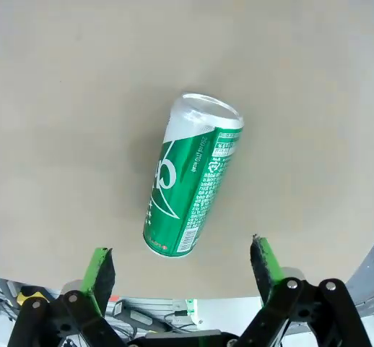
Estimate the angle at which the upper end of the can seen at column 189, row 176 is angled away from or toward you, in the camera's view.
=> 31° toward me
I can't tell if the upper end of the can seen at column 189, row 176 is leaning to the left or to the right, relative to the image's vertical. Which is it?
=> to the right
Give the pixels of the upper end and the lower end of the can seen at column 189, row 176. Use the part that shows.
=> column 213, row 97 and column 165, row 256
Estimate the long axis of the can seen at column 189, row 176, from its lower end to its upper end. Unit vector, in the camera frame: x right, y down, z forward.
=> x=0.25, y=-0.85, z=-0.46
